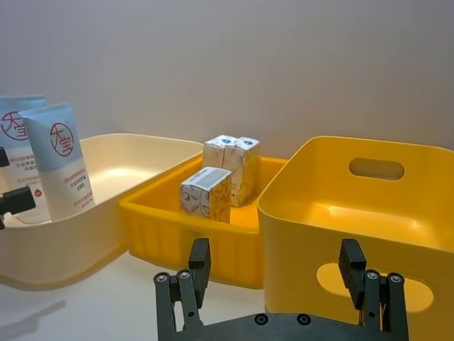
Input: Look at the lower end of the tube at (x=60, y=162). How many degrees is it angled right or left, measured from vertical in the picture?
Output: Right by 15 degrees.
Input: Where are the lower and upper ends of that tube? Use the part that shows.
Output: (x=75, y=215) and (x=45, y=105)
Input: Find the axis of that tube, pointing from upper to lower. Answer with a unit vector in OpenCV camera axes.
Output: (0.11, 0.97, 0.23)
